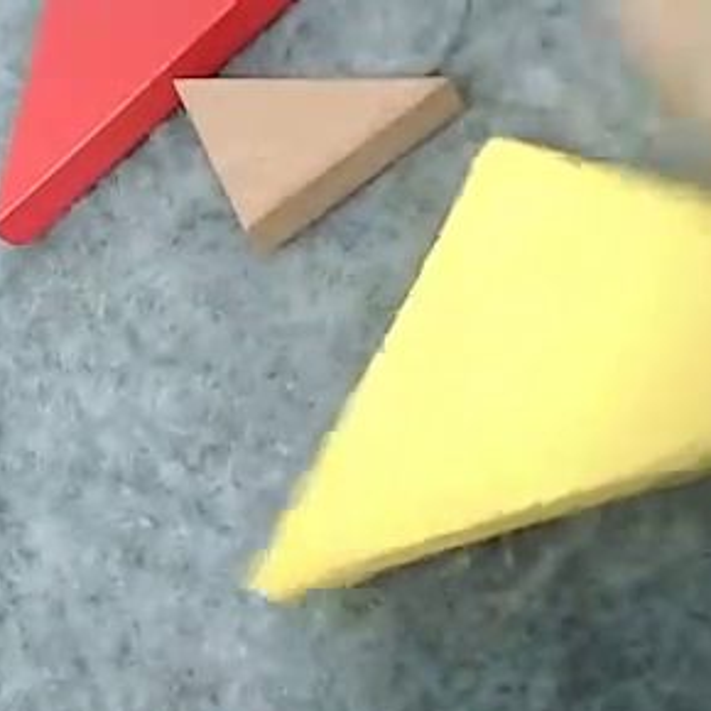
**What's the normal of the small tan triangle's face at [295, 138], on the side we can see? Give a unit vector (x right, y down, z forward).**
(-0.41, -0.28, -0.87)

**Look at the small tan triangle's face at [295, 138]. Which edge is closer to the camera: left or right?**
right

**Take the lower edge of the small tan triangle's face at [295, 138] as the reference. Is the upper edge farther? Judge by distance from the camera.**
yes

